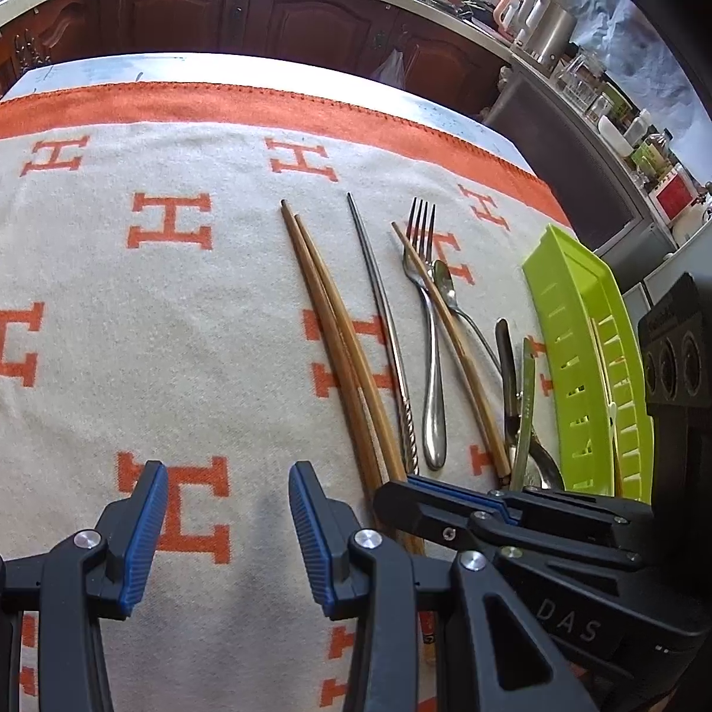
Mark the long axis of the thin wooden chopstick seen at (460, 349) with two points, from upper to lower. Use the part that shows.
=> (394, 221) and (505, 486)
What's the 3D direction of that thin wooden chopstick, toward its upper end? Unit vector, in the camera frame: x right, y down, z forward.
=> x=-0.37, y=-0.91, z=0.19
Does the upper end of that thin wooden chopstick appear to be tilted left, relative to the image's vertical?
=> Yes
